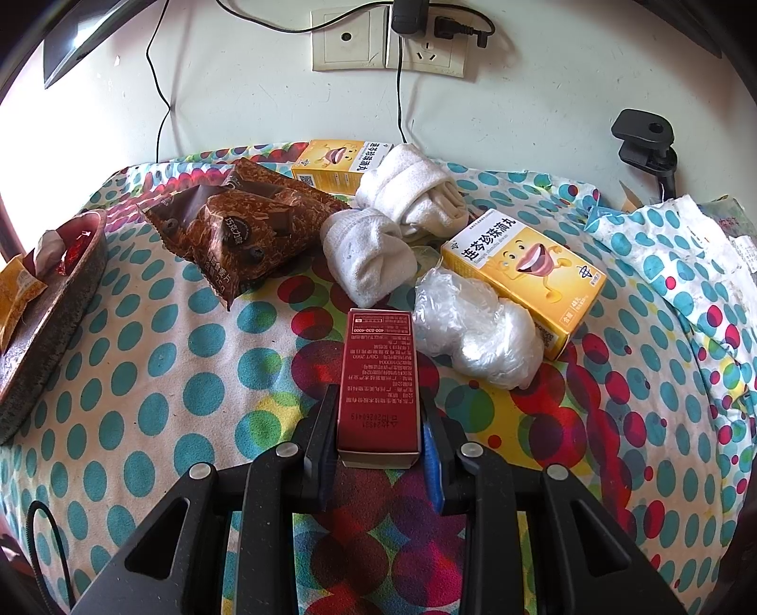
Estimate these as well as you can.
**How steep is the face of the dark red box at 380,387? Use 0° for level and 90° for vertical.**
2°

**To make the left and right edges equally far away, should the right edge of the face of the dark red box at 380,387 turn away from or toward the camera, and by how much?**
turn it 1° away from the camera

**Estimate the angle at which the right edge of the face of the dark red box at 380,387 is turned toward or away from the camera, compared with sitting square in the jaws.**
1° toward

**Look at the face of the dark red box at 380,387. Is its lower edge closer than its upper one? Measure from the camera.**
yes

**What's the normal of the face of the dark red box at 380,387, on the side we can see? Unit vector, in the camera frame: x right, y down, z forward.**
[-0.02, -0.66, -0.75]

